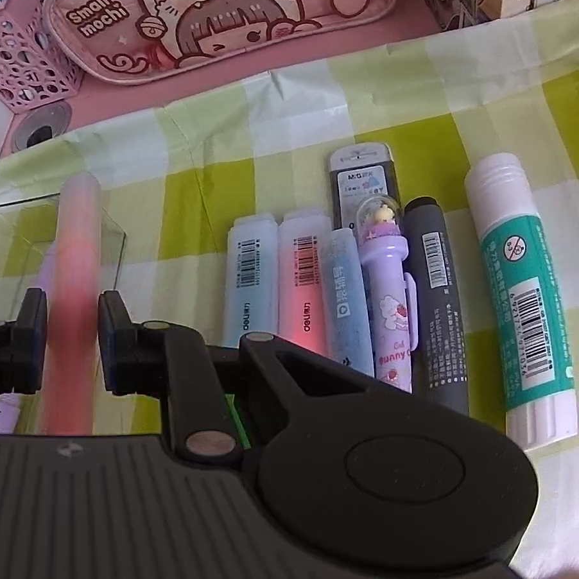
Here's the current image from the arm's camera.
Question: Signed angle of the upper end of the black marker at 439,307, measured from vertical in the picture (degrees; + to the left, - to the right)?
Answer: 7

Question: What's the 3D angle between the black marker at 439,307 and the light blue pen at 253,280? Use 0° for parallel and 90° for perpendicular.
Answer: 4 degrees.

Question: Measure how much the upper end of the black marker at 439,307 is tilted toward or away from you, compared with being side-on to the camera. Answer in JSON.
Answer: {"direction": "away", "degrees": 18}

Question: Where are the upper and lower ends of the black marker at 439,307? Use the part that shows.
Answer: 418,198 and 447,418

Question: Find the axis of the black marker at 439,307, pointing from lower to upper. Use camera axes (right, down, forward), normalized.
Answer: (-0.05, -0.93, 0.37)

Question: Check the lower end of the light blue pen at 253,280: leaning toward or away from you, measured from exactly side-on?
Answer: Toward.

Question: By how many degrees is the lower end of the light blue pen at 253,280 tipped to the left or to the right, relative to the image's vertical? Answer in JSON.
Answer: {"direction": "left", "degrees": 3}

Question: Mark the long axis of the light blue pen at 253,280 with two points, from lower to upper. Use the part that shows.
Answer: 247,348 and 256,213

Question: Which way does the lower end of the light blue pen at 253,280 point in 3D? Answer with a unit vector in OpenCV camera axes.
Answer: (-0.01, 0.92, -0.40)

